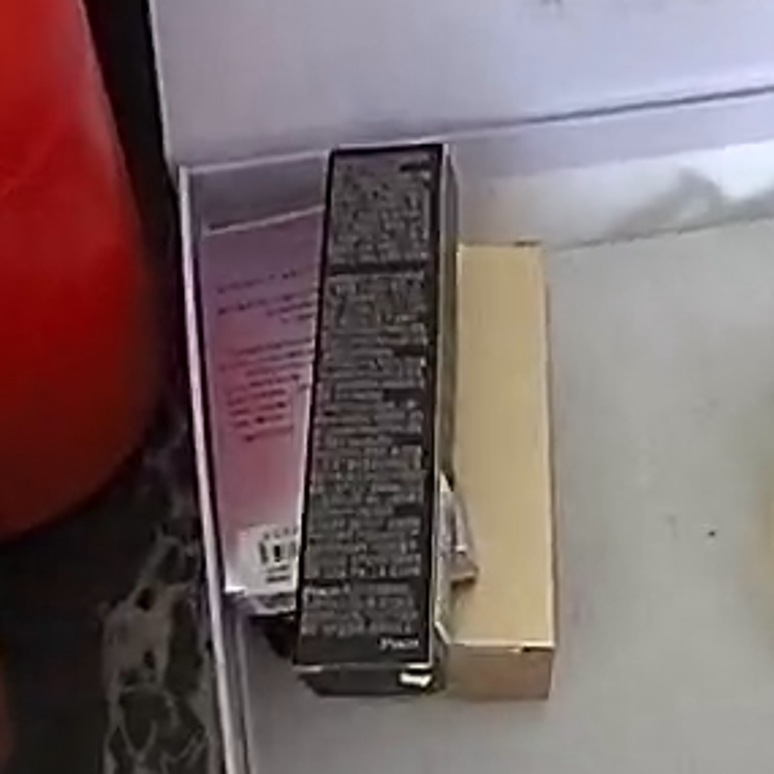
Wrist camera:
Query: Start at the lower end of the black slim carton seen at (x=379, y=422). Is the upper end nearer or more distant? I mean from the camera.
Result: more distant
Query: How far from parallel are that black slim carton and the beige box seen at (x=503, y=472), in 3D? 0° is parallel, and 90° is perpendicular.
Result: 1 degree
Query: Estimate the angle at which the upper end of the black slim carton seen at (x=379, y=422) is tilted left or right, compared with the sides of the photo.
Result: 3 degrees right
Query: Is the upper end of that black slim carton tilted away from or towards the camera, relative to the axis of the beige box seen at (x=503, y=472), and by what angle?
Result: 0 degrees
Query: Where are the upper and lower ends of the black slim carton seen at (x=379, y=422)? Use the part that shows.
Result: (x=395, y=145) and (x=364, y=698)
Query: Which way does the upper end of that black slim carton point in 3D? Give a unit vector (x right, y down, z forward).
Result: [0.05, -0.89, 0.46]
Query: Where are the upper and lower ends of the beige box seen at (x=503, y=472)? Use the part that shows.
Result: (x=500, y=243) and (x=505, y=701)
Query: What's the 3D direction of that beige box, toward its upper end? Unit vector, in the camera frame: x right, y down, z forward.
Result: [0.02, -0.89, 0.46]
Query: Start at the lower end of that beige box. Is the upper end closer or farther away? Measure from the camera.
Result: farther away
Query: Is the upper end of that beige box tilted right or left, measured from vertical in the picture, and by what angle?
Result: 1 degree left
